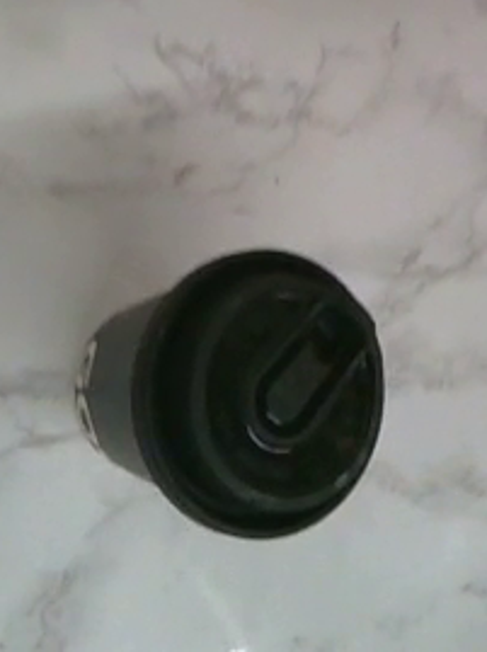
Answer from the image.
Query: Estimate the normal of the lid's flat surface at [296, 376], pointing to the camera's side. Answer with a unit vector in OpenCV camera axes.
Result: x=0.41, y=0.00, z=-0.91
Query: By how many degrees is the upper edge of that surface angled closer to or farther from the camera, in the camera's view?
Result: 3° closer to the camera
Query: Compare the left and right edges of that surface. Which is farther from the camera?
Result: the right edge
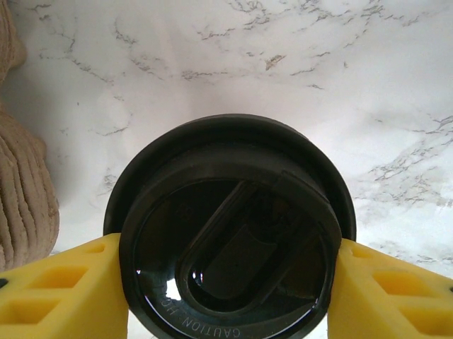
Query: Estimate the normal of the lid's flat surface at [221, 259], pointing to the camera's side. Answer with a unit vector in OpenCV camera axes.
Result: x=-0.04, y=0.16, z=-0.99
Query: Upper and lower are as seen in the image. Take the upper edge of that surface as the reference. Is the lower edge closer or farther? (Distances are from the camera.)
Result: farther
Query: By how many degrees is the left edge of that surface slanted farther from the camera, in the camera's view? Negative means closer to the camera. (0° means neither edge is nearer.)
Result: 3
